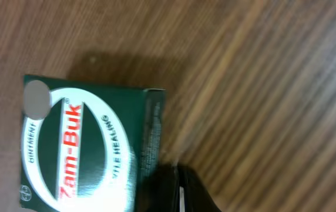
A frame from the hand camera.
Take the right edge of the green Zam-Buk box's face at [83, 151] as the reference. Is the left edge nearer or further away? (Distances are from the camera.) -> Further away
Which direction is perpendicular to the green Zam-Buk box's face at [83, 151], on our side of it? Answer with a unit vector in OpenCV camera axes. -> [-0.29, 0.05, -0.95]
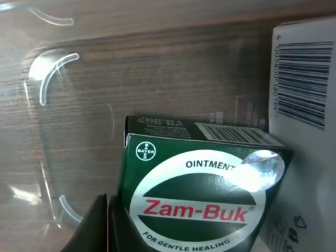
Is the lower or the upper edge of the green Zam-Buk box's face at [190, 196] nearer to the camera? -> The upper edge
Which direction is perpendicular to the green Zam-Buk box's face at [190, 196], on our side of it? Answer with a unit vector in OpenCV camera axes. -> [0.21, 0.31, -0.93]
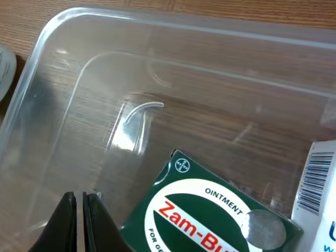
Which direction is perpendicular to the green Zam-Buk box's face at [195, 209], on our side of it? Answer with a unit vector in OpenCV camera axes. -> [-0.11, -0.08, -0.99]
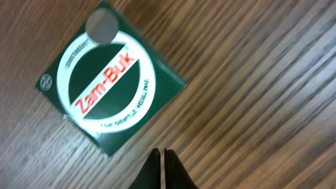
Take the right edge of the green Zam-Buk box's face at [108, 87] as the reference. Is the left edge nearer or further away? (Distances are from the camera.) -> Further away
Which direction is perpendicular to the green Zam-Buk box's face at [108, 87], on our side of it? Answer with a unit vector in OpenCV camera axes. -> [-0.08, 0.15, -0.98]
